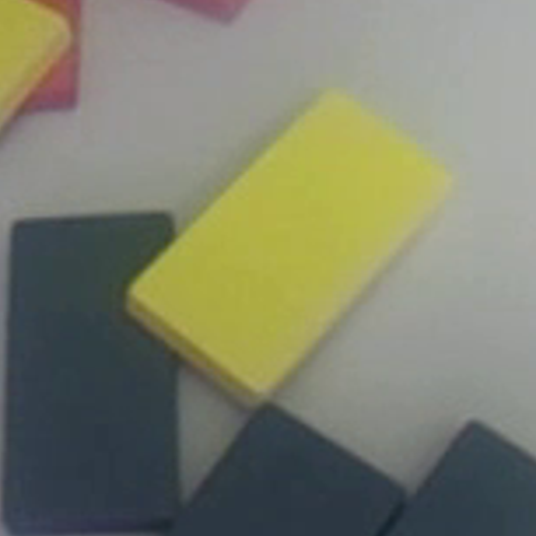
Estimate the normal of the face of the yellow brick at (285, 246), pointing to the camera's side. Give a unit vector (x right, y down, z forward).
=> (0.10, -0.45, -0.88)
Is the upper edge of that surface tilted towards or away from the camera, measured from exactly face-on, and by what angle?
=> Away from the camera by 28 degrees
